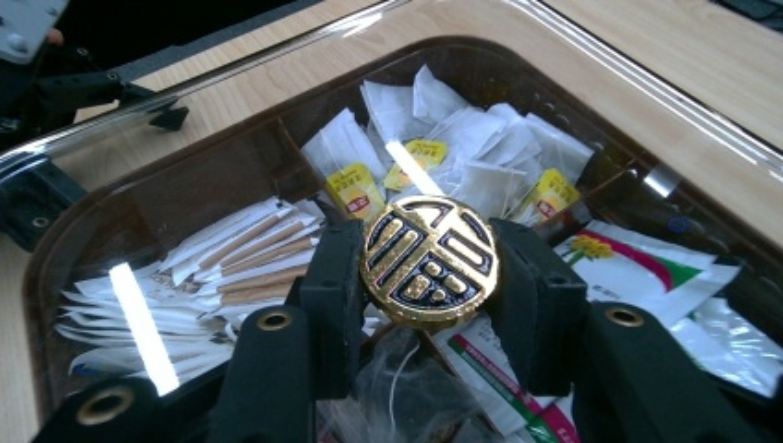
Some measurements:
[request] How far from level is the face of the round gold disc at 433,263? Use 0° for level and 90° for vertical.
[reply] 1 deg.
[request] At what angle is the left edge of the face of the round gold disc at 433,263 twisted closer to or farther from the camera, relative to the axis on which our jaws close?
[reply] Farther from the camera by 5 deg.
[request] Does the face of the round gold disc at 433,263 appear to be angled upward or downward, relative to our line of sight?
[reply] Upward.
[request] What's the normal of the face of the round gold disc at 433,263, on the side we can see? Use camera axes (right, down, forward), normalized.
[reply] [-0.08, -0.53, -0.85]
